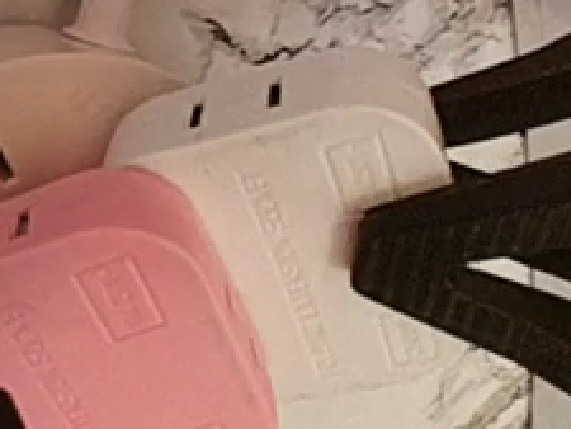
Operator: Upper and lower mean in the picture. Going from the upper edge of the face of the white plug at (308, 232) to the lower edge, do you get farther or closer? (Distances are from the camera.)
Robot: Farther
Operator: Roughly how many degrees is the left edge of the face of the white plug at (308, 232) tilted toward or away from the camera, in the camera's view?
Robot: Toward the camera by 2°
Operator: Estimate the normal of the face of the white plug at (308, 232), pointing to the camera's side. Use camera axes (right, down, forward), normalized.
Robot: x=0.00, y=0.65, z=-0.76
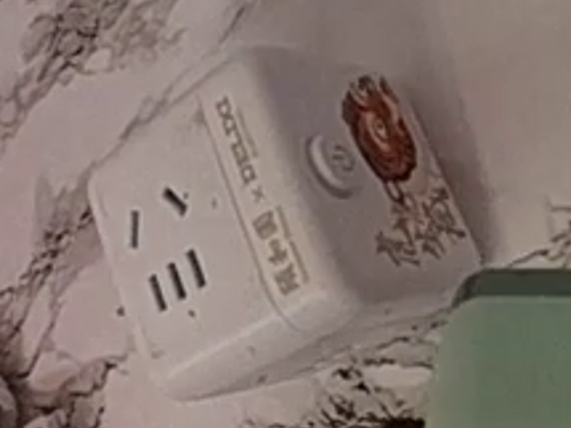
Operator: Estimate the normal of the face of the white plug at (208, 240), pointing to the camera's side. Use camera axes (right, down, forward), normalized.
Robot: x=-0.64, y=0.01, z=-0.77
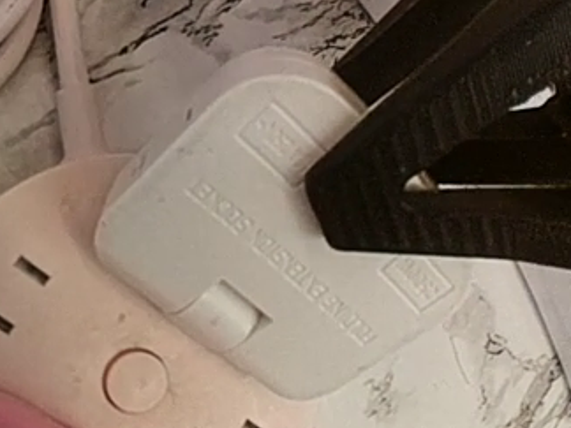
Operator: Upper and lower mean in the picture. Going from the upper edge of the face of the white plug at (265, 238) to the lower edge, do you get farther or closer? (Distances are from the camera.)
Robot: Farther
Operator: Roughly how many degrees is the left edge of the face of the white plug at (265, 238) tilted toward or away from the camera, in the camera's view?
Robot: Toward the camera by 1°
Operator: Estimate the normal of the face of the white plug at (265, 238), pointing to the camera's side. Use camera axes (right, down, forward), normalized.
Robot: x=0.04, y=0.53, z=-0.85
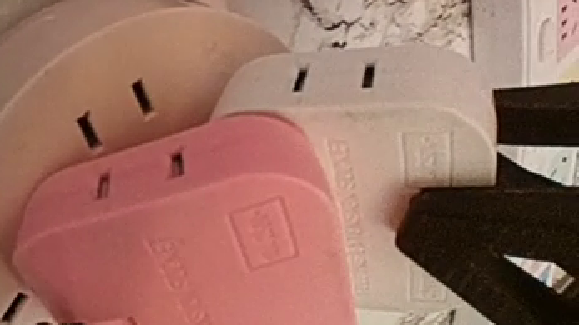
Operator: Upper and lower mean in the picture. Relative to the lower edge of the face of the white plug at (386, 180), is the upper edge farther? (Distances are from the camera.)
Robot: No
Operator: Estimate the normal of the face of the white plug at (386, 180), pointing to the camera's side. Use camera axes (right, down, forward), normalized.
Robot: x=-0.21, y=0.70, z=-0.68
